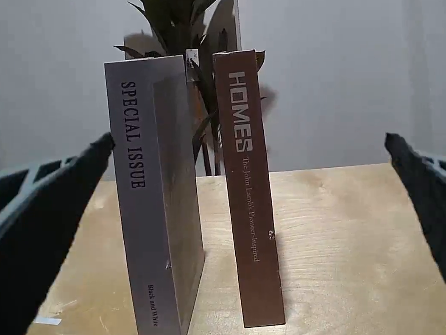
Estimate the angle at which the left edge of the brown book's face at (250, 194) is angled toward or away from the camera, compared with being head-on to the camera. 1 degree away
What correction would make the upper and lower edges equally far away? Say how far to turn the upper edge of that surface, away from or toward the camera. turn it 20 degrees away from the camera
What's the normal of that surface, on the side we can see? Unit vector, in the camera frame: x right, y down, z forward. (-0.08, 0.28, -0.96)
